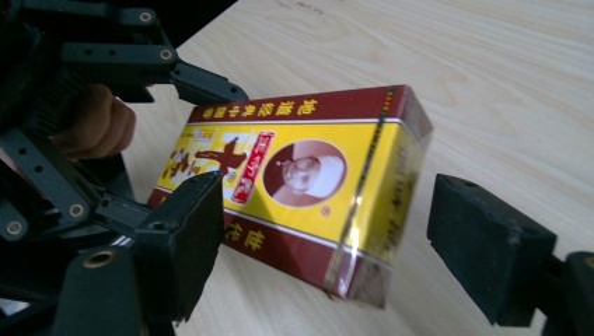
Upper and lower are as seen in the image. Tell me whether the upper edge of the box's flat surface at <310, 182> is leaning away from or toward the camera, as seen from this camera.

Away

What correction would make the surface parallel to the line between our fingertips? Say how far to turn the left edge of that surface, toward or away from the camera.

Turn it toward the camera by 37 degrees

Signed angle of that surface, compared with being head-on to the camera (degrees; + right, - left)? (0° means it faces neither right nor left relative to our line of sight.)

-38

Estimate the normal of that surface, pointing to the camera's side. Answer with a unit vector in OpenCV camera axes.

x=-0.60, y=-0.42, z=-0.69

